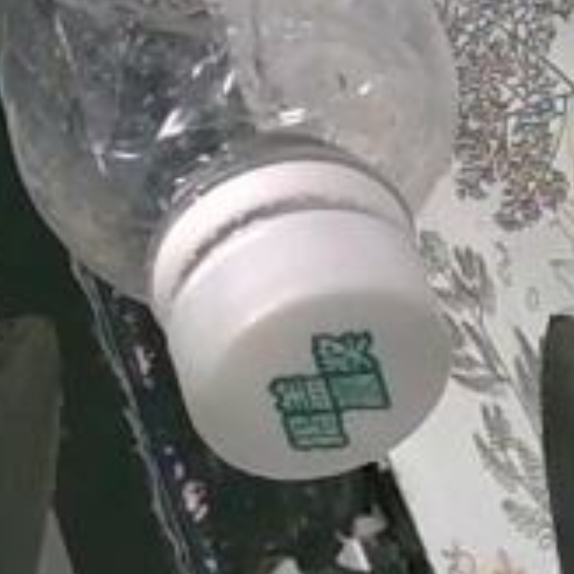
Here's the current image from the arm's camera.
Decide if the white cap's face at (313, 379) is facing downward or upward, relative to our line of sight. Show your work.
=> Normal (right, down, forward): (0.14, 0.58, -0.81)
Result: downward
